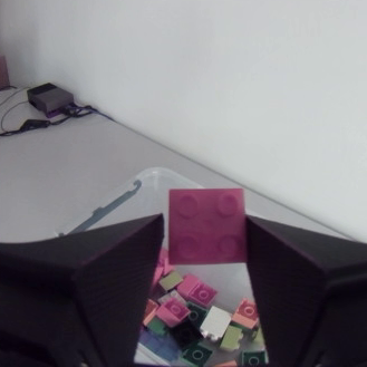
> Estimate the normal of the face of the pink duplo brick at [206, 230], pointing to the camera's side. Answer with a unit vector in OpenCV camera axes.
[-0.08, -0.13, -0.99]
